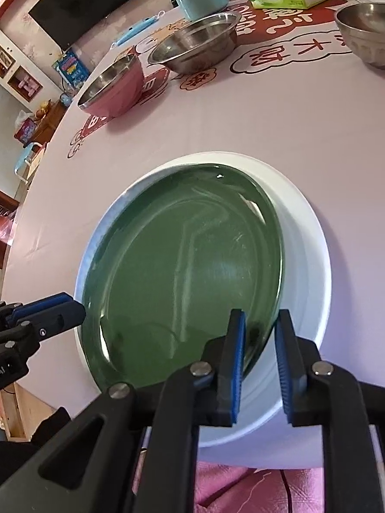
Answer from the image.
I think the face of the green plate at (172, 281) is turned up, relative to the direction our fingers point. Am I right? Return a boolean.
true

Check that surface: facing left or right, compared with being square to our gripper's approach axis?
left

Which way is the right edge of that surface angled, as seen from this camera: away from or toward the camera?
toward

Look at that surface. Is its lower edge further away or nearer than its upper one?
nearer

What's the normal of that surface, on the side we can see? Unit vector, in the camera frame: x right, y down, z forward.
[-0.60, -0.30, -0.74]

